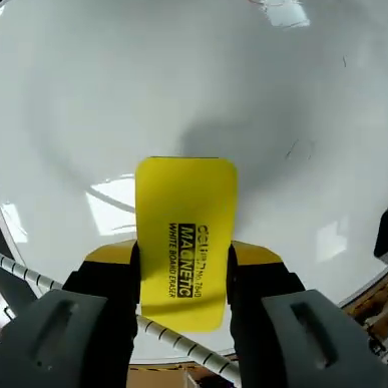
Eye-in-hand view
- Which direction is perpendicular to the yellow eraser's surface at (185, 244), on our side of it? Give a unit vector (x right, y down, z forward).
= x=0.05, y=0.11, z=-0.99
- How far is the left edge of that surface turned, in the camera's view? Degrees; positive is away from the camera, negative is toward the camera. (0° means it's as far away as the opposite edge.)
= -1
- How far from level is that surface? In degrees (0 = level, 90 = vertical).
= 8°
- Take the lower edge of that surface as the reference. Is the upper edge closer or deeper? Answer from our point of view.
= closer
